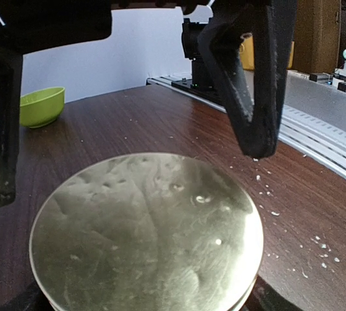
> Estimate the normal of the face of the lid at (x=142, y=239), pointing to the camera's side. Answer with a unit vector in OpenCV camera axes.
(0.01, -0.83, -0.56)
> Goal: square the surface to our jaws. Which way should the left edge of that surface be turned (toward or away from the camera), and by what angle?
Turn it toward the camera by 3°
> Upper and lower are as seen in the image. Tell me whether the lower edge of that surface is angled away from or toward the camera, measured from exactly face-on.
Toward
